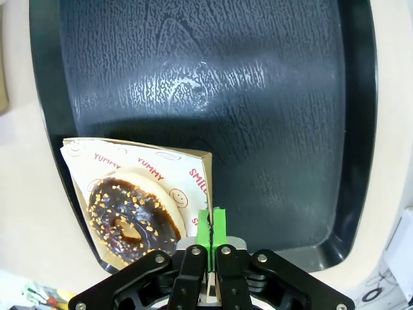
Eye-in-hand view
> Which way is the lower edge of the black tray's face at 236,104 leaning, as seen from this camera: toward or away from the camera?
Away.
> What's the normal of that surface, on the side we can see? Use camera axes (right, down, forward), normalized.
(-0.07, 0.36, -0.93)
